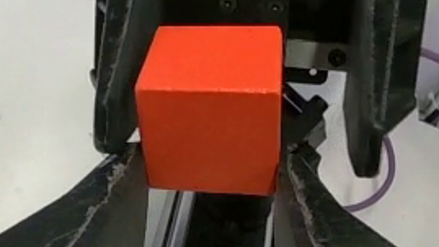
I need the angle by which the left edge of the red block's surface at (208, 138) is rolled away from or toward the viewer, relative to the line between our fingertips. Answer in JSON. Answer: {"direction": "away", "degrees": 3}
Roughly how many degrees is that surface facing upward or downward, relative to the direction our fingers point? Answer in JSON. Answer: {"direction": "up", "degrees": 16}
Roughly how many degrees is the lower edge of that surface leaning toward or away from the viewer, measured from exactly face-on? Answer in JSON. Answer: {"direction": "away", "degrees": 38}
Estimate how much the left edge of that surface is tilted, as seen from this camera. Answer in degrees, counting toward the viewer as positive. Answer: -8
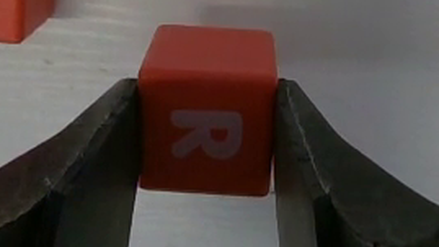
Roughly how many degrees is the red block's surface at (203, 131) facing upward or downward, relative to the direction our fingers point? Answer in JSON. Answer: {"direction": "up", "degrees": 32}
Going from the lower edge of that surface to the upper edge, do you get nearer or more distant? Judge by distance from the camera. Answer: nearer
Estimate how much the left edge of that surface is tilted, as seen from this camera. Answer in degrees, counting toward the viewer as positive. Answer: -4
